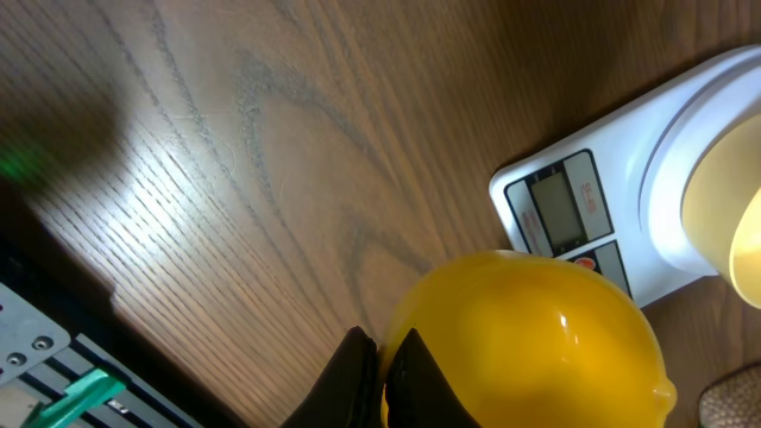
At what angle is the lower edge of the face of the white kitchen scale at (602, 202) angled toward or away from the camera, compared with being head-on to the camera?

29 degrees away.

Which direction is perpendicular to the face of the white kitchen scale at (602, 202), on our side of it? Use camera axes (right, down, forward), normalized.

[0.04, 0.45, -0.89]

